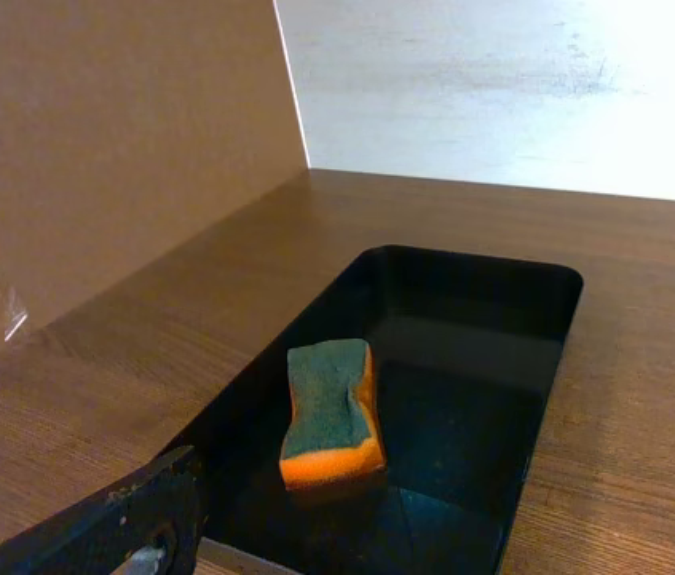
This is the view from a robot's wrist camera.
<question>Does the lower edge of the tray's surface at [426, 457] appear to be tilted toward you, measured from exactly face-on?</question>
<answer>yes</answer>
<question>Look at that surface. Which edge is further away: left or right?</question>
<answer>the left edge</answer>
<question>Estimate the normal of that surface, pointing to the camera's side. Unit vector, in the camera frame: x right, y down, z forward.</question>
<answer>x=-0.19, y=-0.84, z=-0.52</answer>
